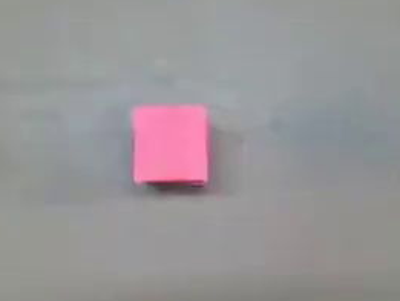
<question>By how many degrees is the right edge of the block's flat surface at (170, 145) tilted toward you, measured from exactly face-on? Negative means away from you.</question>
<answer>4</answer>
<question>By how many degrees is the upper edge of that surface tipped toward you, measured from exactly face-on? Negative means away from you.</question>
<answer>-2</answer>
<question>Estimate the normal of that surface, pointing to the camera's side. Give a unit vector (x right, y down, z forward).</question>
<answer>[-0.01, -0.03, -1.00]</answer>
